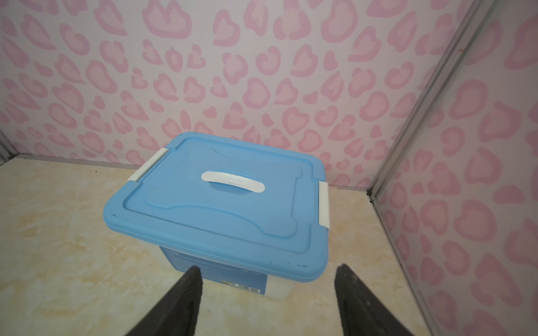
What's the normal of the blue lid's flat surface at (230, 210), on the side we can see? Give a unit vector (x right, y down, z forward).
[0.09, -0.77, -0.63]
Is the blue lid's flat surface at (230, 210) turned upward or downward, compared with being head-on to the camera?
up
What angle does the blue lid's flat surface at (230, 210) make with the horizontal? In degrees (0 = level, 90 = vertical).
1 deg
